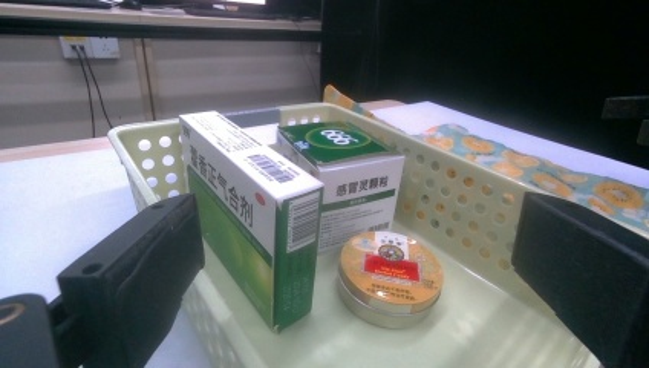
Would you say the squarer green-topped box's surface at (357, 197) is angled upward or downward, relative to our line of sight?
down
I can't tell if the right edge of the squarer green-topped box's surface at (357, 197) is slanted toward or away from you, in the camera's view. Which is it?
away
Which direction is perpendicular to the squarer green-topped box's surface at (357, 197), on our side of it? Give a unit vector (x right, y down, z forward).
x=0.48, y=0.44, z=-0.76
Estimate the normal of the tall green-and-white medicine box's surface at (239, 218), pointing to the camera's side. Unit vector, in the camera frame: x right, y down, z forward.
x=-0.76, y=0.22, z=-0.61
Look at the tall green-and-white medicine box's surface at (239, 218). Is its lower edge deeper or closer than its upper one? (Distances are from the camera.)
deeper
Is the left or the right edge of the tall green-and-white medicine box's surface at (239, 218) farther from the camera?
left
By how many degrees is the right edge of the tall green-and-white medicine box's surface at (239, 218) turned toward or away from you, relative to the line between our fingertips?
50° toward
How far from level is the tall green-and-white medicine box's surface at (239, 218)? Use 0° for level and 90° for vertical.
86°
